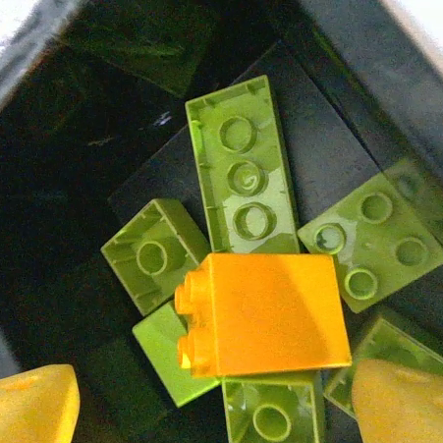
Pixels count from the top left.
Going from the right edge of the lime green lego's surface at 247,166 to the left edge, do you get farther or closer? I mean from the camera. Farther
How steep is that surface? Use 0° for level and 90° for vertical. 2 deg
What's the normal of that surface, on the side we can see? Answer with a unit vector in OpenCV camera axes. x=-0.35, y=0.03, z=-0.94
